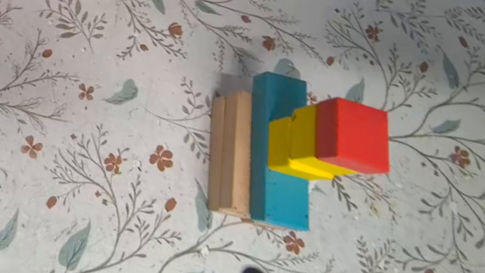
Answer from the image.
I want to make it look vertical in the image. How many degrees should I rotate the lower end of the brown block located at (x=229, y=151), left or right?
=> turn it right by 2 degrees
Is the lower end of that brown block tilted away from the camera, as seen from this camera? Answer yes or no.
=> no
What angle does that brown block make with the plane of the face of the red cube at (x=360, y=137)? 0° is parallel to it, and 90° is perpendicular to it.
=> 2 degrees
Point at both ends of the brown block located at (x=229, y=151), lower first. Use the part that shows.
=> (x=227, y=214) and (x=231, y=91)
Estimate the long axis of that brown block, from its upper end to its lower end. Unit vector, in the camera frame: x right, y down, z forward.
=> [-0.06, 0.97, -0.25]
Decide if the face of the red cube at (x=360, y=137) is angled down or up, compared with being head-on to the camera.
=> up
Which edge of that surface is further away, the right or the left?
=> right
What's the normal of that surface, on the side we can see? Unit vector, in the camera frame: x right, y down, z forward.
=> [0.56, -0.14, -0.82]
